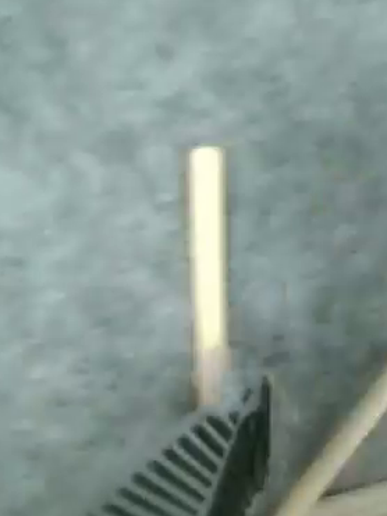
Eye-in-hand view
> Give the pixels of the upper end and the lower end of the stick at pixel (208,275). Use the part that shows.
(205,146) and (210,405)
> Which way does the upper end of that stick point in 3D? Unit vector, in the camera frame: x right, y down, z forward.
x=-0.03, y=-0.90, z=-0.43
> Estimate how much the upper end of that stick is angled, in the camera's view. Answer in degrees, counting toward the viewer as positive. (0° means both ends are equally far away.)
28
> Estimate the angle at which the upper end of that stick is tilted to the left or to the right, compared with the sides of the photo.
left by 1°
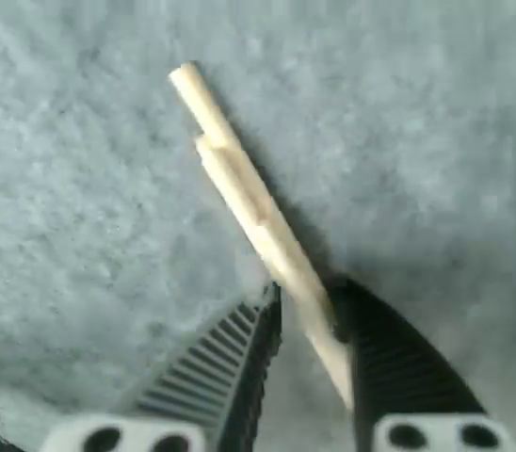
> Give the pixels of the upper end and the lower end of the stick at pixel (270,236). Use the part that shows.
(177,68) and (361,401)
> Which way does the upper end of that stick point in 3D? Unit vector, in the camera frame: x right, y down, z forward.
x=-0.46, y=-0.82, z=-0.33
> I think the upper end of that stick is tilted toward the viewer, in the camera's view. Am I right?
yes
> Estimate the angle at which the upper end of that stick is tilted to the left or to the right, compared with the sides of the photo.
left by 29°
